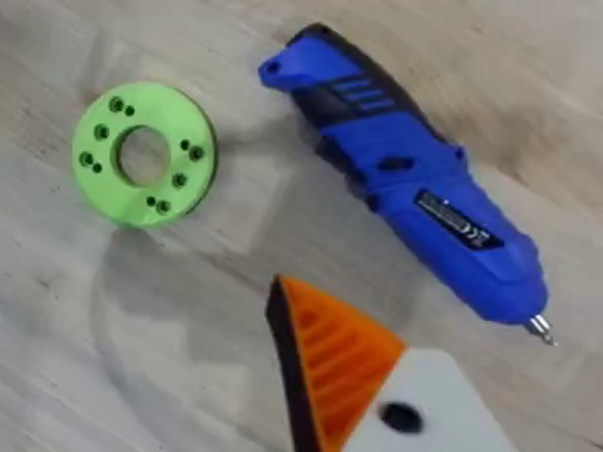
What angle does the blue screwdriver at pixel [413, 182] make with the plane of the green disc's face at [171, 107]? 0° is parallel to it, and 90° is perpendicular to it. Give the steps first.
Ends: upper [291, 38]; lower [551, 345]
Axis, lower to upper (right, down, forward): (-0.62, -0.77, -0.12)
Other normal: (0.10, 0.11, -0.99)
Result: 2 degrees

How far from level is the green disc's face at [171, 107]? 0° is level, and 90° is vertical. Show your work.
Normal (right, down, forward): (0.10, 0.11, -0.99)
Up: (0.11, 0.13, -0.99)
Result: 1 degree

